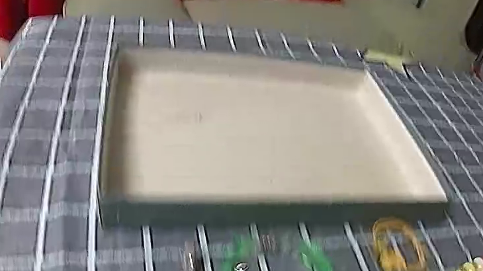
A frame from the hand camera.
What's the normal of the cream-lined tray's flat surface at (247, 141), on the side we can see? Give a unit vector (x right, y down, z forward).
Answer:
(0.20, -0.76, -0.61)
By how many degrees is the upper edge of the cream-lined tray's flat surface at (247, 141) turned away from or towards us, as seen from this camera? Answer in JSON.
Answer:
{"direction": "away", "degrees": 50}
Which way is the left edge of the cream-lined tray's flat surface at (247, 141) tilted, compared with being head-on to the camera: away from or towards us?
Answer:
Towards.
